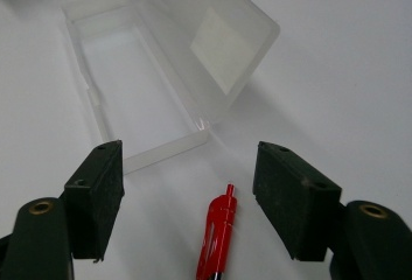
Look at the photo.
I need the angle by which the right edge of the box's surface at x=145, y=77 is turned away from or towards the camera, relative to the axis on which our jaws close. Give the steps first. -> Normal (right, down, forward): x=0.05, y=-0.54, z=-0.84
Line between the fingertips: x=0.99, y=0.01, z=0.17
Result: 5° towards
